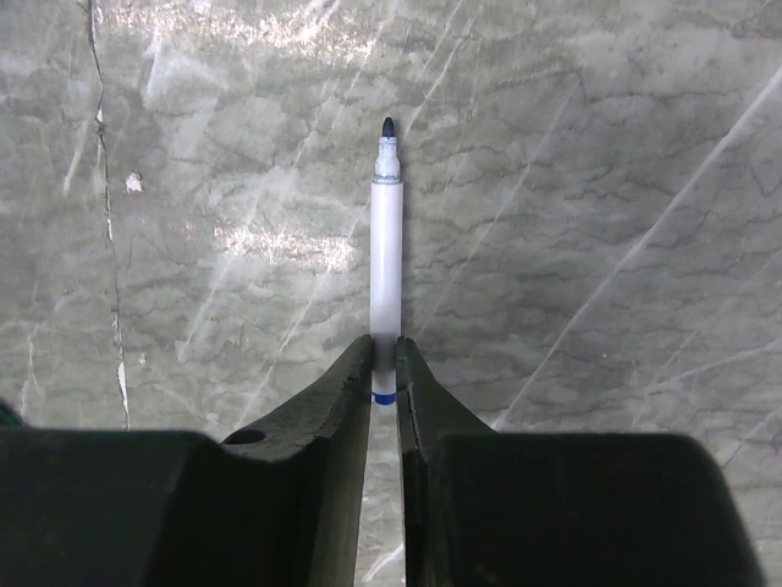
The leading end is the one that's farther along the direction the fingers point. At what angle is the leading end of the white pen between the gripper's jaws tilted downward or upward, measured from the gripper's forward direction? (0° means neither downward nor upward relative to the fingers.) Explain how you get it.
Ends: upper (387, 117); lower (384, 404)
Axis, lower to upper (right, down, forward): [0.01, -0.94, -0.35]
Fingers: [0.02, -0.77, 0.64]
Result: 60 degrees up
